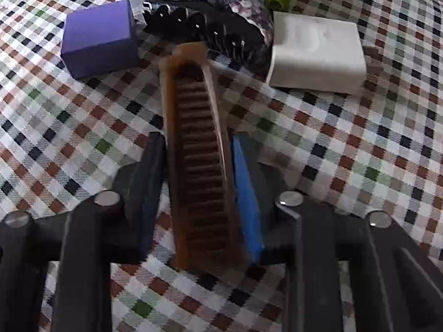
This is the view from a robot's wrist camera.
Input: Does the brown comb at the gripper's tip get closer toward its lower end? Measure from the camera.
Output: Yes.
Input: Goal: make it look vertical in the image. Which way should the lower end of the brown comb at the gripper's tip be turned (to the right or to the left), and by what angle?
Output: Turn it 7° left.
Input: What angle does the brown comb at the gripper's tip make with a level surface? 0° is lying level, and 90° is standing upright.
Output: 4°.
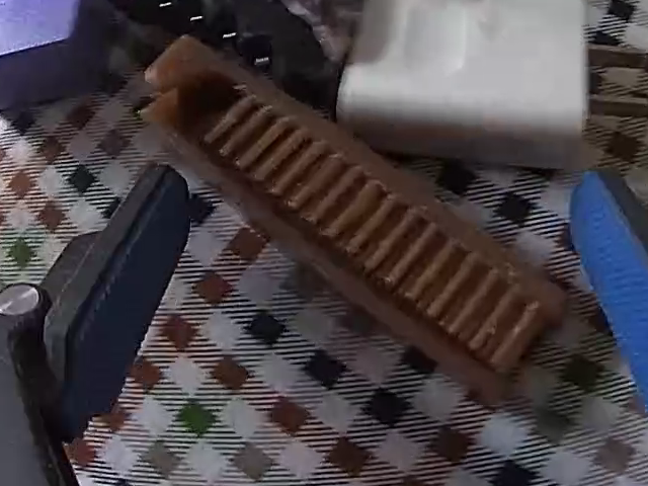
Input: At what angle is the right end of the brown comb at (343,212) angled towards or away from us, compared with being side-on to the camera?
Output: 20° towards.
